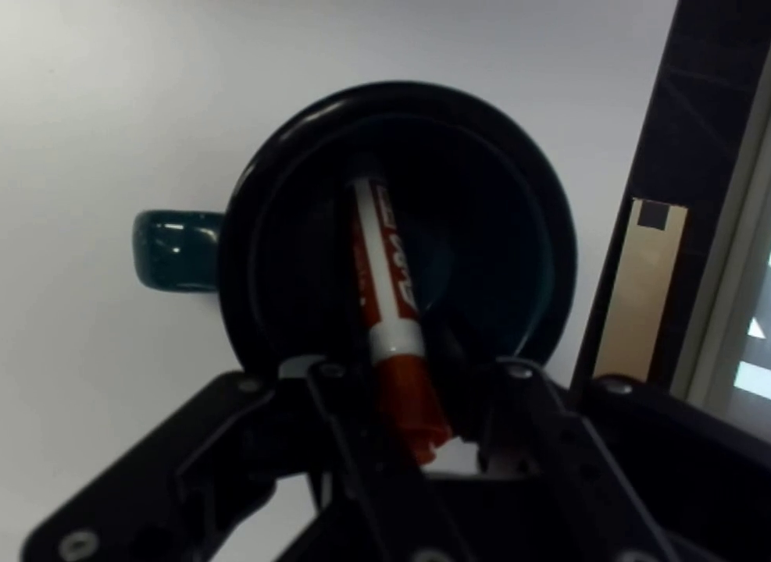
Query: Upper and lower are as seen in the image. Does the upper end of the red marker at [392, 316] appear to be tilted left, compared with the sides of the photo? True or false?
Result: True.
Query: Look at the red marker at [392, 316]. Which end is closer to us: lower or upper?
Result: Lower.
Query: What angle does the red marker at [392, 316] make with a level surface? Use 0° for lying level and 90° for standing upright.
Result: 46°.
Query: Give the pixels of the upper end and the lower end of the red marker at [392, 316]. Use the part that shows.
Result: [364, 174] and [421, 464]
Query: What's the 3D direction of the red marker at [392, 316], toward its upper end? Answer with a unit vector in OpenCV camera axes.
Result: [-0.15, -0.78, 0.61]
